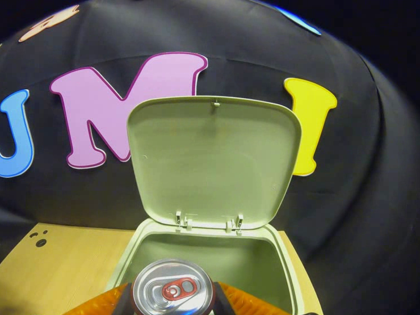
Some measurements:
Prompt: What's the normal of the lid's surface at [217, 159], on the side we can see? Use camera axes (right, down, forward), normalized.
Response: (0.00, 0.35, -0.94)

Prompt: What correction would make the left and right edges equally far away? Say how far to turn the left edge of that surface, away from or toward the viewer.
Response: Turn it 2° away from the viewer

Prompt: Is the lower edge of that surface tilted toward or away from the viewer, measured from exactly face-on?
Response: Away

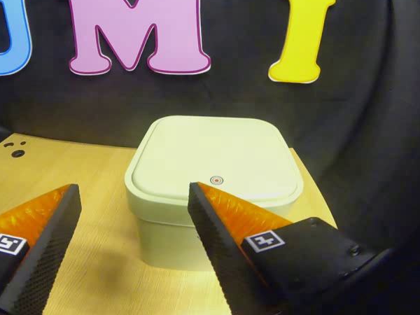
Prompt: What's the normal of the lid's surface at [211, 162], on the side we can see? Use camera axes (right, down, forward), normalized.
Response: (0.09, -0.76, -0.64)

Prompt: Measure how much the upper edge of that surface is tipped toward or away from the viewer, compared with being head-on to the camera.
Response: 49° away

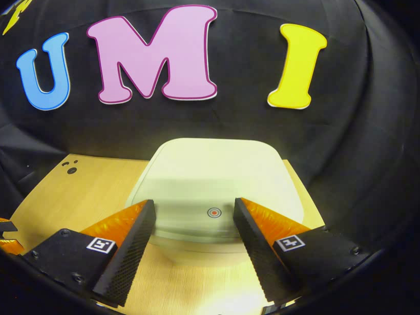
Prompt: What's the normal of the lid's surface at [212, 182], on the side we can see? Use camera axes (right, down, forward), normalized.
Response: (0.02, -0.77, -0.63)

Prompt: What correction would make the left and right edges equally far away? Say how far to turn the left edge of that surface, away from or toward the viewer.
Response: Turn it 3° away from the viewer

